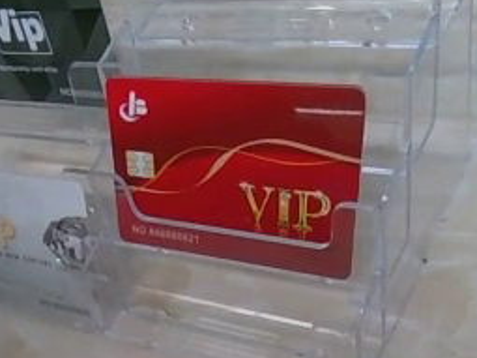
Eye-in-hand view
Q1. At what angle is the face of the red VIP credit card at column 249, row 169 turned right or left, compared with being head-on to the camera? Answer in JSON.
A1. {"direction": "left", "degrees": 27}

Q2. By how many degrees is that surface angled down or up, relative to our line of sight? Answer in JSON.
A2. {"direction": "down", "degrees": 16}

